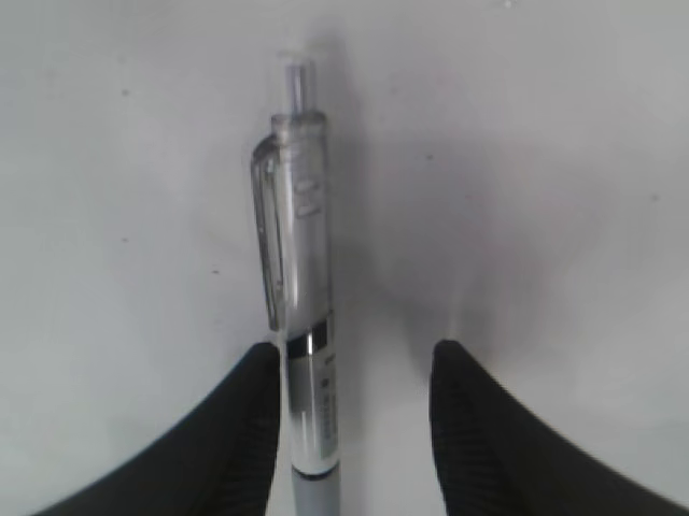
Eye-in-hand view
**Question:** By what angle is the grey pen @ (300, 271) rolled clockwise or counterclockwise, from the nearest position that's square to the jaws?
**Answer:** counterclockwise by 3°

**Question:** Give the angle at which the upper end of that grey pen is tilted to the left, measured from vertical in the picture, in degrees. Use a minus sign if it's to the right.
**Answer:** 4

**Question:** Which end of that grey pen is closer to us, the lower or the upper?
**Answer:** the upper end

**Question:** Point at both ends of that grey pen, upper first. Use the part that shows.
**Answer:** (283, 56) and (317, 497)

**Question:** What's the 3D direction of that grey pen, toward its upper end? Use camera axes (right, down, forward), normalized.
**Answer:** (-0.05, -0.95, -0.30)

